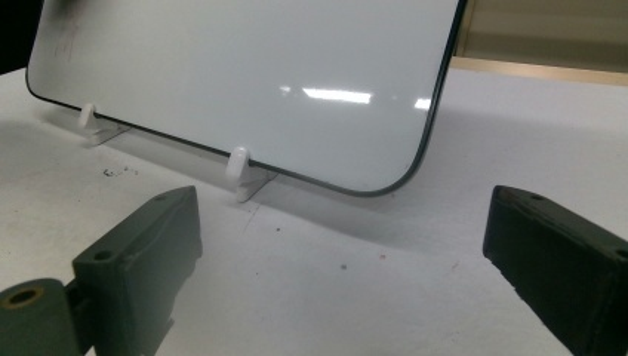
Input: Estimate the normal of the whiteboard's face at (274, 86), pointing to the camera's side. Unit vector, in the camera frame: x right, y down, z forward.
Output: x=-0.41, y=-0.05, z=-0.91
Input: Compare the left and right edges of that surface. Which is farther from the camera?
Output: Left
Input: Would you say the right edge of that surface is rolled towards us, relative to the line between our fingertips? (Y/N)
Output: Y
